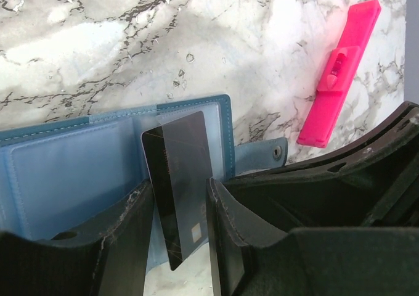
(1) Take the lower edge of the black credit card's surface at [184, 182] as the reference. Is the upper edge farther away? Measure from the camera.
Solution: No
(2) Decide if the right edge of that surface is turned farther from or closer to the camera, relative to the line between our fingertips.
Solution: Farther
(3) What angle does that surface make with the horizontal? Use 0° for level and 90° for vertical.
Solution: 7°
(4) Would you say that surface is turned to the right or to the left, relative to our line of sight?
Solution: Right
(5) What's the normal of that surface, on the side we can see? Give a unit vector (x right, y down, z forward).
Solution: [0.72, 0.08, -0.69]
